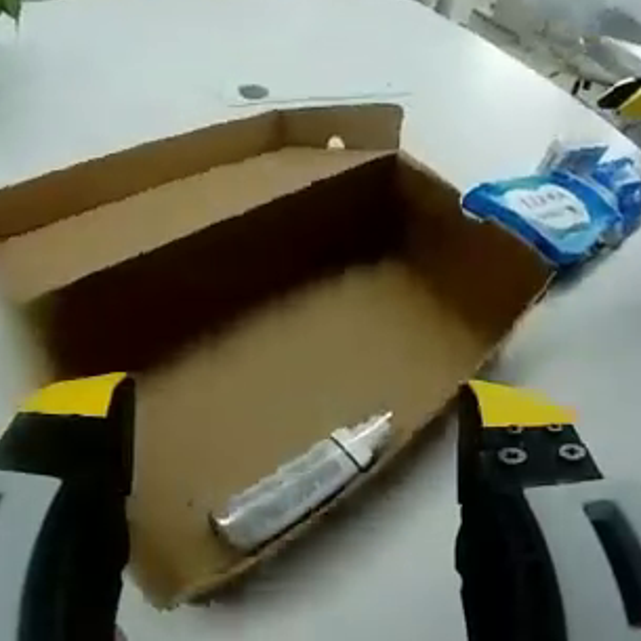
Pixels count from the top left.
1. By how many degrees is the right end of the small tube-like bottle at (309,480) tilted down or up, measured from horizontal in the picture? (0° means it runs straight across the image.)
up by 36 deg
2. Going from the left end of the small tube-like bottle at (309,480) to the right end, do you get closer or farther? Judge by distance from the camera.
farther
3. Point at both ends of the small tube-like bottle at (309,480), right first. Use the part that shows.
(392,415) and (221,537)
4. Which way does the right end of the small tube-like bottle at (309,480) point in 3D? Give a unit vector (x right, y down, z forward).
[0.73, -0.45, 0.51]
